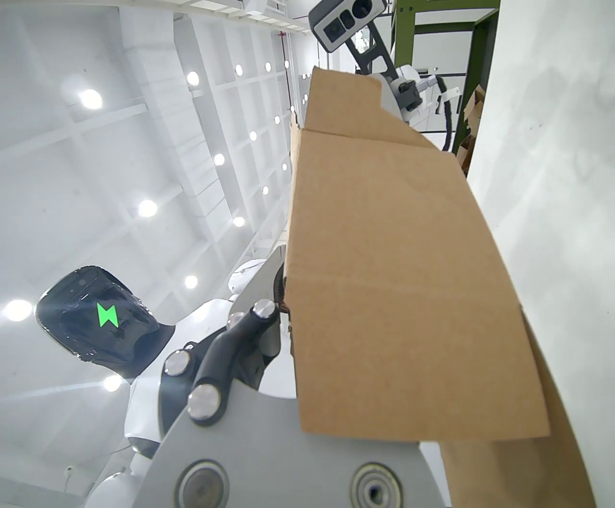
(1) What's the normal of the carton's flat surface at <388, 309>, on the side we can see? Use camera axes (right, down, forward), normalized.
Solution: [0.06, -0.49, -0.87]
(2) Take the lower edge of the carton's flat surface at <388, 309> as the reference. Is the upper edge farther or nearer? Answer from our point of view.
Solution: Farther
